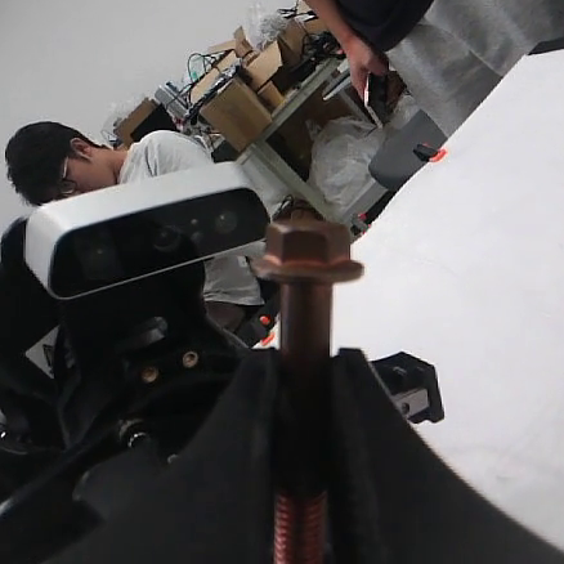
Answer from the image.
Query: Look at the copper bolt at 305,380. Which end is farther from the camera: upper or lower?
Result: The lower end
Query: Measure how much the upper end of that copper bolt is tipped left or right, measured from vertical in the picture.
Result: 2° right
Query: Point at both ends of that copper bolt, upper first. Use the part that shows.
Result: 310,220 and 299,563
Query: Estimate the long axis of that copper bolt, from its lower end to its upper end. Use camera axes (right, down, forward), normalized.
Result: x=0.03, y=-0.99, z=-0.12
